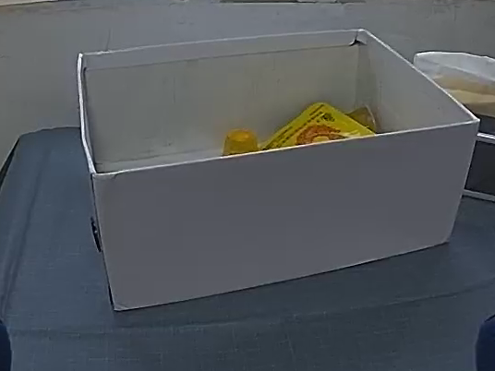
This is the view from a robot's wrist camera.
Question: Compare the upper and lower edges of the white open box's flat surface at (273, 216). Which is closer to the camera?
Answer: the upper edge

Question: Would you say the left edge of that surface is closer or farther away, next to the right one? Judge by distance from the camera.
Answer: closer

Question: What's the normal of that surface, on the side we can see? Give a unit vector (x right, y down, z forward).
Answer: [0.29, 0.55, -0.78]

